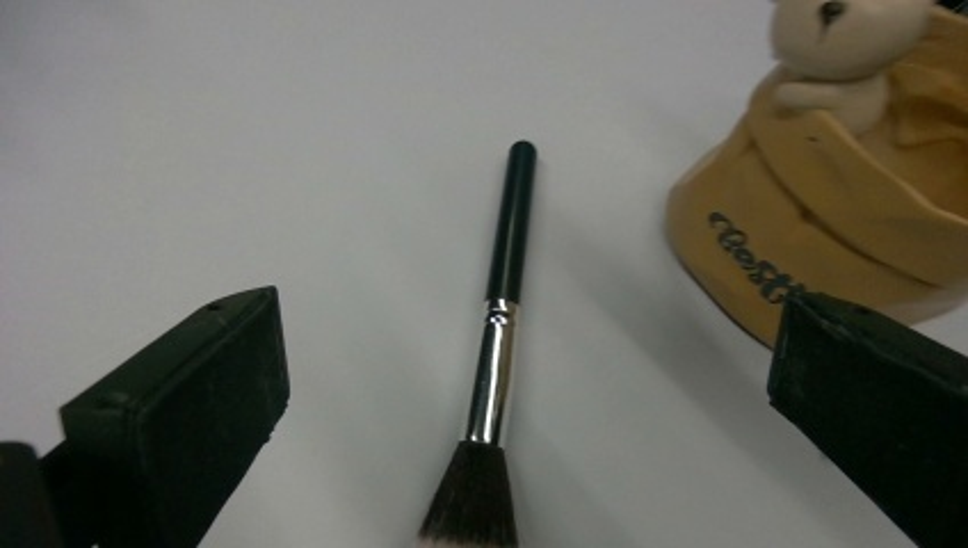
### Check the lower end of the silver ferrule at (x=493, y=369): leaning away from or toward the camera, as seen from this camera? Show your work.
Ends: lower (x=482, y=442); upper (x=505, y=300)
Axis, upper to lower (right, down, forward): x=-0.16, y=0.82, z=-0.54
Result: toward

